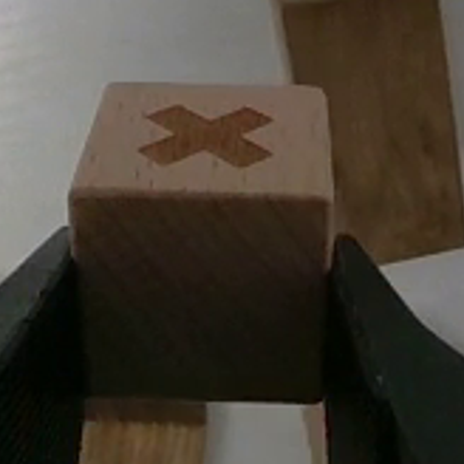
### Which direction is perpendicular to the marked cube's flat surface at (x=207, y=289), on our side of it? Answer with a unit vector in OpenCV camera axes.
(-0.04, 0.48, -0.88)

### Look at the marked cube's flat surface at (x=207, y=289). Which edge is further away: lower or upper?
lower

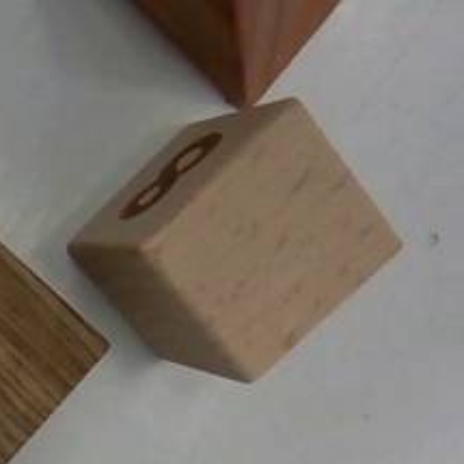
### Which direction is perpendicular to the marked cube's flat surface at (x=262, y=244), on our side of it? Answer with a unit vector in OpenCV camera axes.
(0.49, 0.03, -0.87)

